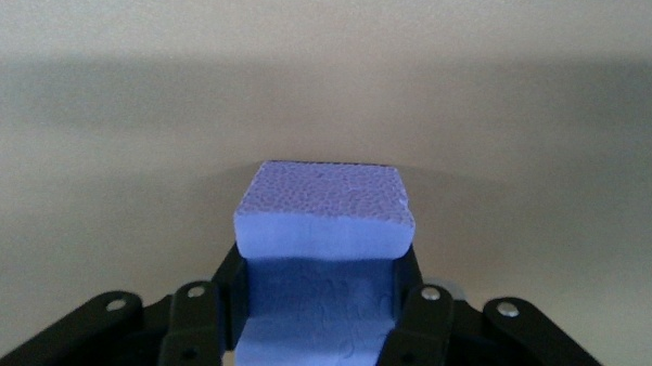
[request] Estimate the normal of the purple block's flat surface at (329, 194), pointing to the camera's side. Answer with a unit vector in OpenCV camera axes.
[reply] (0.06, -0.94, -0.33)
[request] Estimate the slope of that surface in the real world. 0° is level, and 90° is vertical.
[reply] 86 deg.
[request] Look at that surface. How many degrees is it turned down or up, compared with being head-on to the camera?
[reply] Up by 69 deg.
